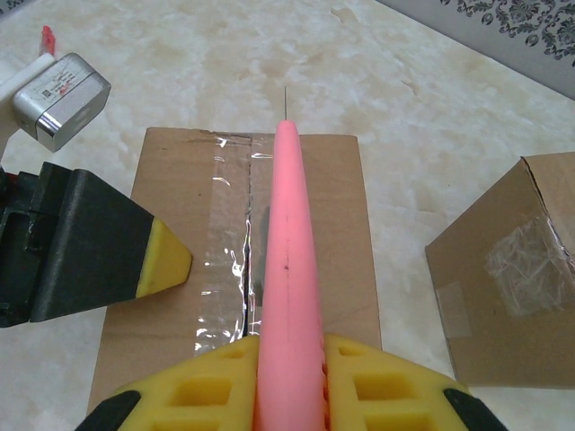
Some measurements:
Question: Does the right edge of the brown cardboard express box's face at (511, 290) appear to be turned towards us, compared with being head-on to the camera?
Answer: Yes.

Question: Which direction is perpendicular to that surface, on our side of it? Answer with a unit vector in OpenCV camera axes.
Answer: x=-1.00, y=0.07, z=-0.06

